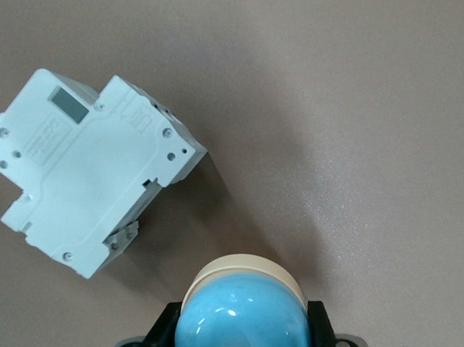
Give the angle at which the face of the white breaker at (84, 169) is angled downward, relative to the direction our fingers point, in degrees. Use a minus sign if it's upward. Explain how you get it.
Normal (right, down, forward): x=-0.07, y=0.06, z=-1.00
Fingers: x=0.10, y=-0.04, z=0.99
Result: 1

